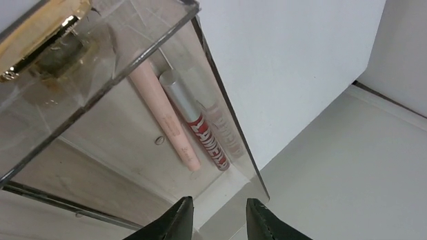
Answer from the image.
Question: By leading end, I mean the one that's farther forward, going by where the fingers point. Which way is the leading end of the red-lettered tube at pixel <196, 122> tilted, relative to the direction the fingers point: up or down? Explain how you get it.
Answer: Ends: lower <226, 169>; upper <164, 72>
Axis, upper to lower (right, down, forward): [0.28, 0.53, 0.80]
Fingers: [0.02, -0.64, 0.77]
Result: down

